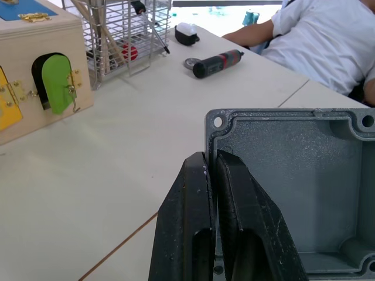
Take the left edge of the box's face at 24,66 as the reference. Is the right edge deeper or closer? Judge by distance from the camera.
deeper
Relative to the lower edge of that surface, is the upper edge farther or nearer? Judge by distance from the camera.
nearer
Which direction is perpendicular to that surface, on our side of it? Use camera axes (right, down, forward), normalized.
x=0.79, y=0.50, z=-0.36
